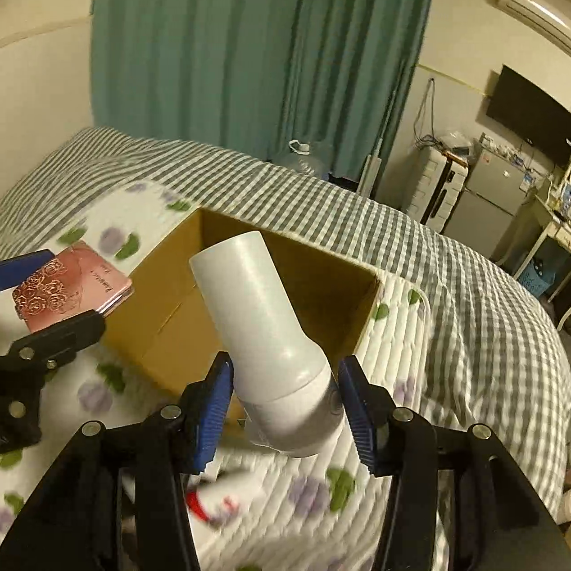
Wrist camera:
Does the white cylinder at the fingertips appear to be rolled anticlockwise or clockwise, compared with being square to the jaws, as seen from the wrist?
Anticlockwise
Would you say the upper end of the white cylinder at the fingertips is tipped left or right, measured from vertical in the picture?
Left
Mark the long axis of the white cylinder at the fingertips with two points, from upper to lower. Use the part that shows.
(x=225, y=240) and (x=316, y=451)
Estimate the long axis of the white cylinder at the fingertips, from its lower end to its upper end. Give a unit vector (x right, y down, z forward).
[-0.38, -0.93, 0.00]
